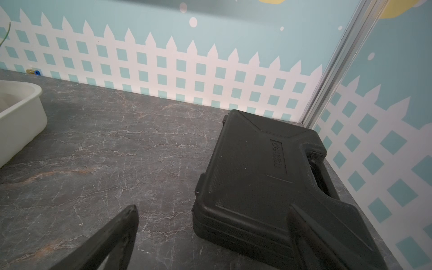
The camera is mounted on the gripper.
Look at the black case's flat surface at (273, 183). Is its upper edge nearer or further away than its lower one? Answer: Further away
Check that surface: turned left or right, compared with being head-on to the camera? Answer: Right
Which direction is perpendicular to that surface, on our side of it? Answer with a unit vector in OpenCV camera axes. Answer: x=0.16, y=-0.79, z=-0.59
